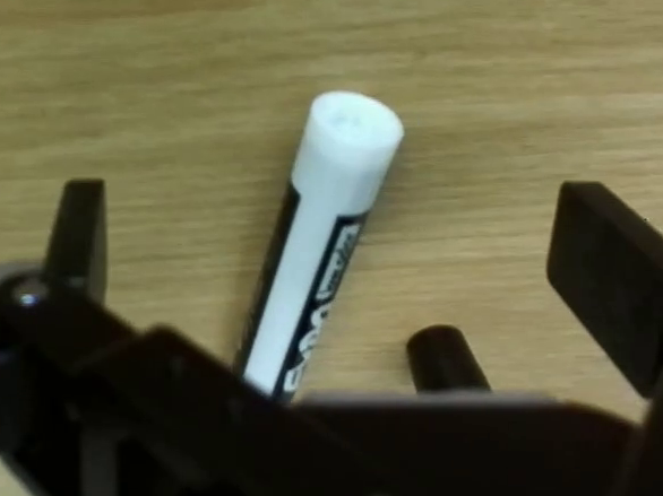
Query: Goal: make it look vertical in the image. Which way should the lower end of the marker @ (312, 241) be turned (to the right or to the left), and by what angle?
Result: turn it right by 20 degrees
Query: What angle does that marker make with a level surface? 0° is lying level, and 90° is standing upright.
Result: 2 degrees
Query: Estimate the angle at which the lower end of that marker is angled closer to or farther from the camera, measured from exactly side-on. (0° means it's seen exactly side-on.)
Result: farther by 38 degrees
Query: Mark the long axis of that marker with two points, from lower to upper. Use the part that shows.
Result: (258, 392) and (364, 95)
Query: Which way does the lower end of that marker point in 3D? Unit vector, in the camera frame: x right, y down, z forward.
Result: (-0.29, 0.75, 0.59)
